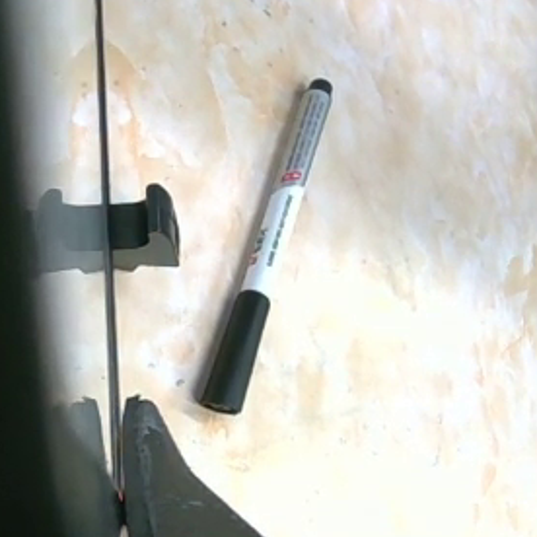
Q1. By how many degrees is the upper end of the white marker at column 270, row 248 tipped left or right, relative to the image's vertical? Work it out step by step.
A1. Ends: upper column 325, row 79; lower column 216, row 411
Result: 18 degrees right.

